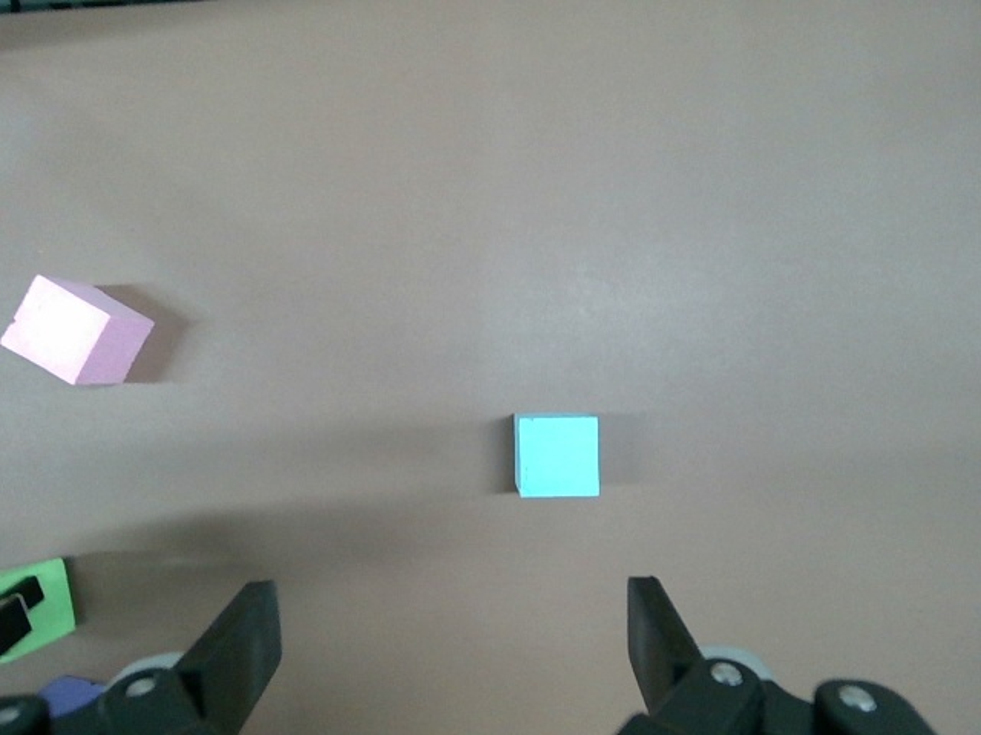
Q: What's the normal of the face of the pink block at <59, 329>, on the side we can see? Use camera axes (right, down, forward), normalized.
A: x=-0.01, y=-0.01, z=-1.00
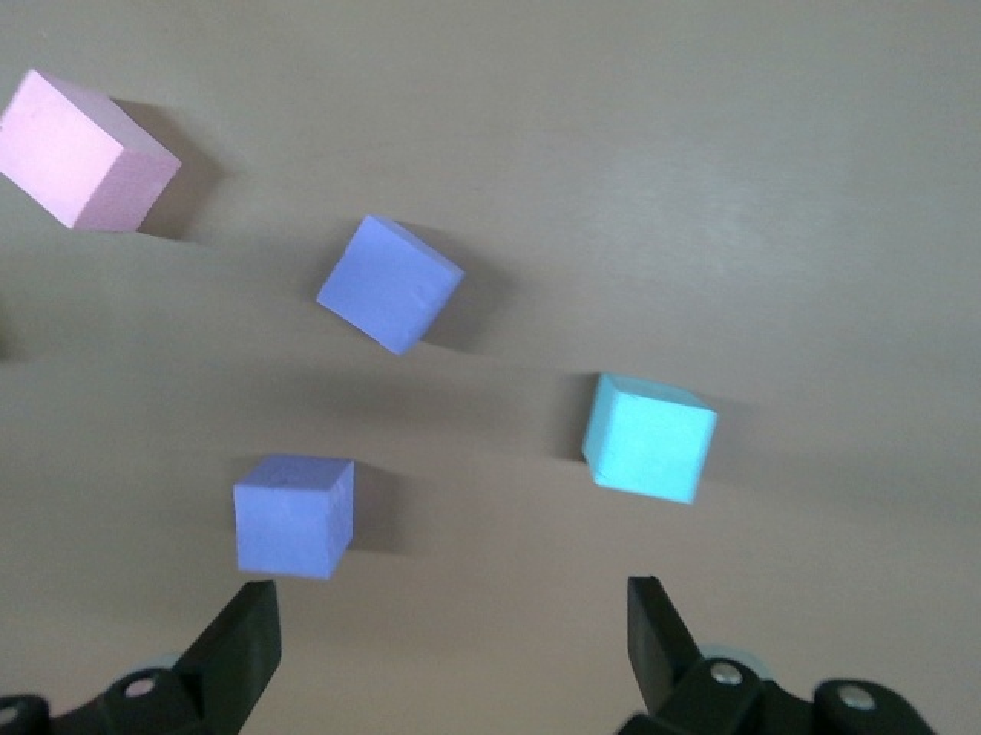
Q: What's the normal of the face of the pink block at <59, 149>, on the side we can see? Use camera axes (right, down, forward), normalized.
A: x=-0.06, y=0.19, z=-0.98
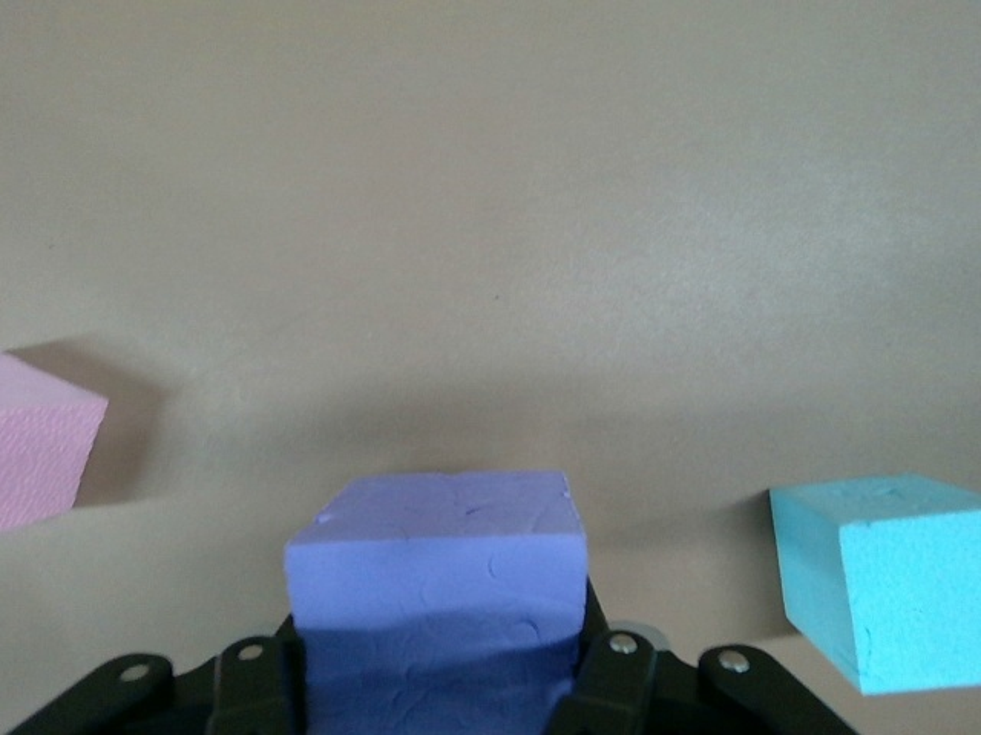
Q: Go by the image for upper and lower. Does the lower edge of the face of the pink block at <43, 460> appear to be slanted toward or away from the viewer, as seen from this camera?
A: away
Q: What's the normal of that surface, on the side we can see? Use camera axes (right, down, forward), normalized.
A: x=0.93, y=0.35, z=-0.09
